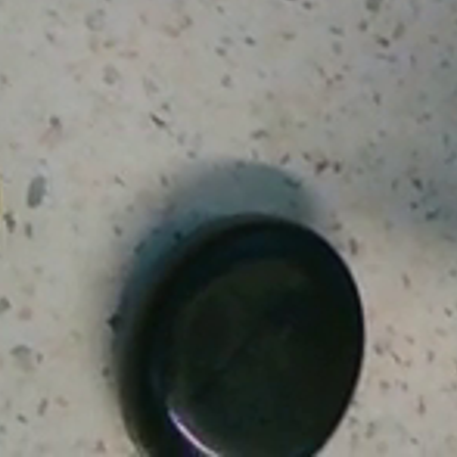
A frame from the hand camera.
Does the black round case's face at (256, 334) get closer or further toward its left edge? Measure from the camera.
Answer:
closer
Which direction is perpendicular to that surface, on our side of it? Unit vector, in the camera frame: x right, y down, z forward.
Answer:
(0.44, -0.01, -0.90)
